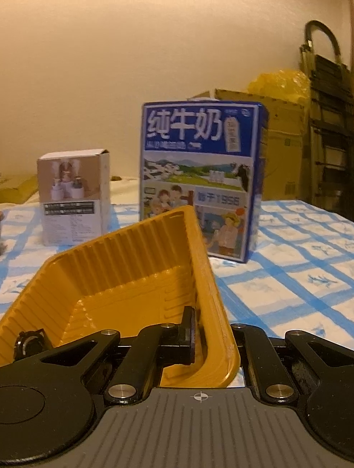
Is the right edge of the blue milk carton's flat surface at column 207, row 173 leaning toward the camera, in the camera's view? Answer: Yep.
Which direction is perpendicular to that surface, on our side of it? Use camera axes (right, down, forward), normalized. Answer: (-0.45, 0.26, -0.85)
